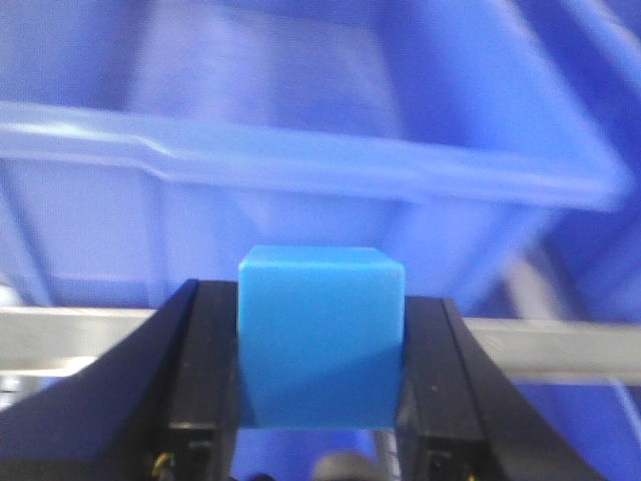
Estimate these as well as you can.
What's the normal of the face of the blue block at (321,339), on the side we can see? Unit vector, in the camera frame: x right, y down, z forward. [0.05, 0.29, -0.96]
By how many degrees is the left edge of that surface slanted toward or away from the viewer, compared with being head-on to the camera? Toward by 3°.
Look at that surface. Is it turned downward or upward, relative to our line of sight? Down.
